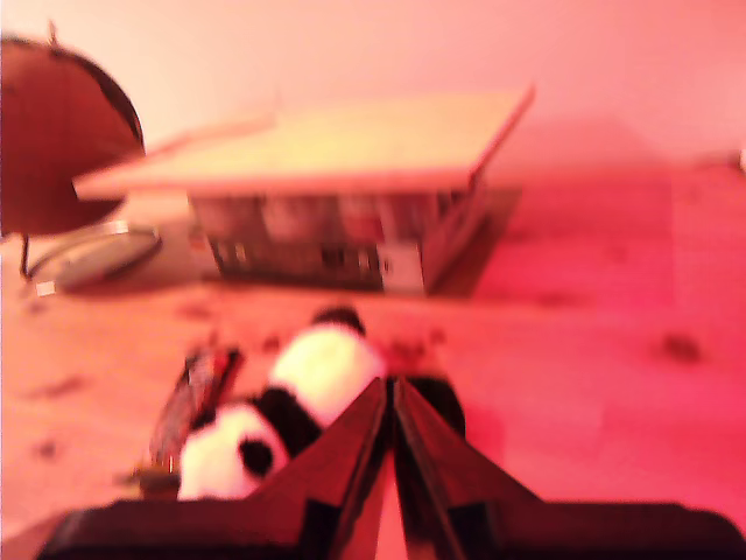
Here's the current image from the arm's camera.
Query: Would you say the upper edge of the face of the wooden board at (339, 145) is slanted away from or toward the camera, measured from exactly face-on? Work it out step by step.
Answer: Normal (right, down, forward): [-0.18, -0.86, -0.48]
Result: Away.
